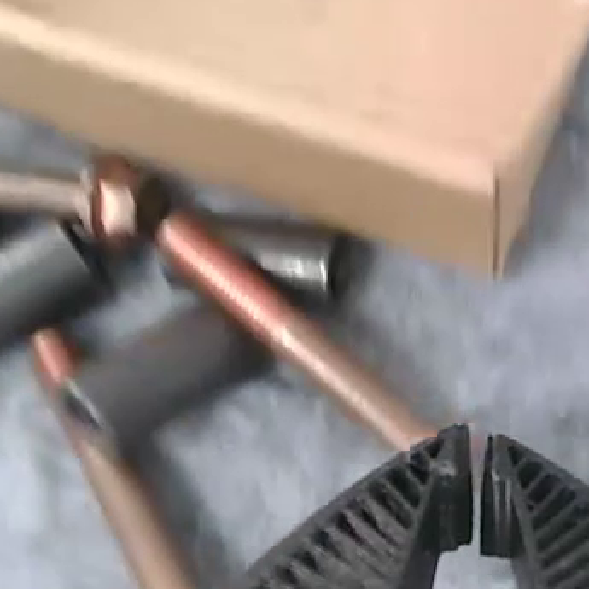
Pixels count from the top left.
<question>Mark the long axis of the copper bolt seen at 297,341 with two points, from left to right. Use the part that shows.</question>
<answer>159,223 and 422,447</answer>
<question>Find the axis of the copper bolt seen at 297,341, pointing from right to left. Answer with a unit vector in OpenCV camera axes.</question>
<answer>x=-0.71, y=-0.64, z=0.29</answer>
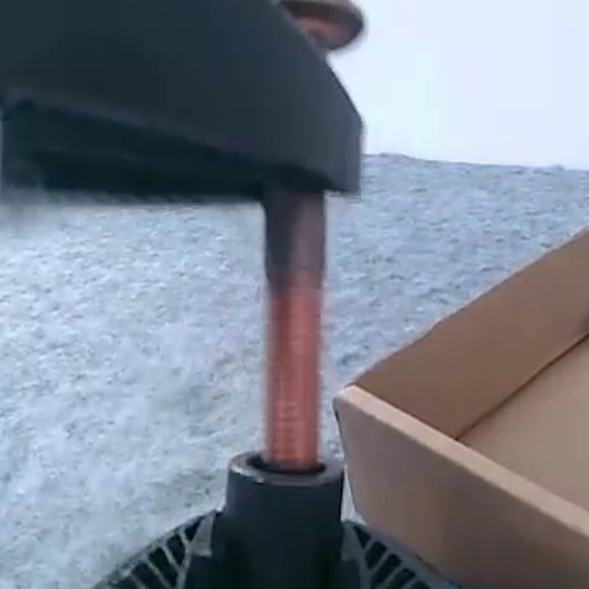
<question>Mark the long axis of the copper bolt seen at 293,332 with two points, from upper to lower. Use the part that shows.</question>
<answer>296,192 and 289,469</answer>
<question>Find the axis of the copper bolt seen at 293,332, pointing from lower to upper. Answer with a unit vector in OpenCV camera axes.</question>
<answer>x=0.03, y=-0.99, z=-0.15</answer>
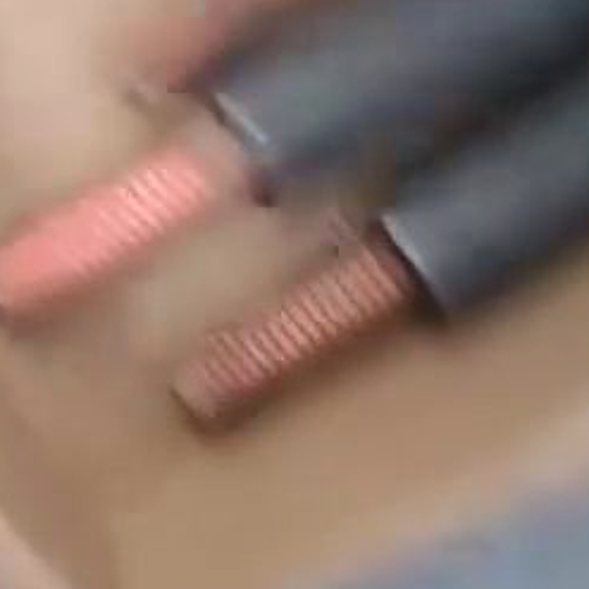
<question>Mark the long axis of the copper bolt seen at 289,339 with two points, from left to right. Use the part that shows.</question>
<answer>185,410 and 403,261</answer>
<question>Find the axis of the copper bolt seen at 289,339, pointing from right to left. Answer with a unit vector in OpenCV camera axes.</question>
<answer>x=-0.82, y=0.57, z=0.04</answer>
